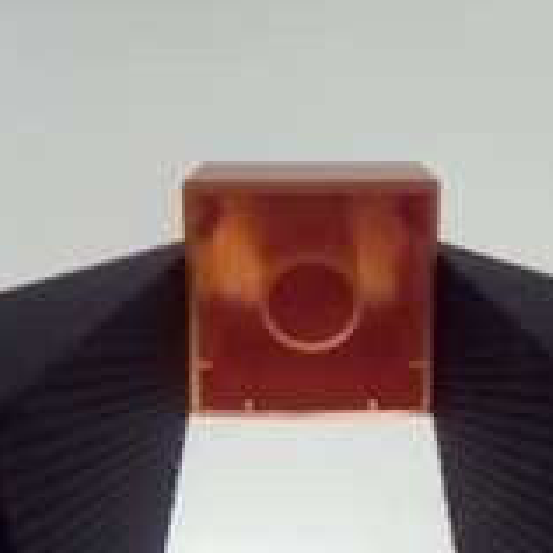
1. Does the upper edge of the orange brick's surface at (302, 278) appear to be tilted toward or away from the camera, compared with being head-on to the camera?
Toward the camera.
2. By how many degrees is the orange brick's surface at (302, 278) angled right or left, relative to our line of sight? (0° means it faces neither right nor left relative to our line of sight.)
0 degrees.
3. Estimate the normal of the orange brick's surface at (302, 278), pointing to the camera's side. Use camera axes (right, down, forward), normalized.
(-0.03, 0.28, -0.96)
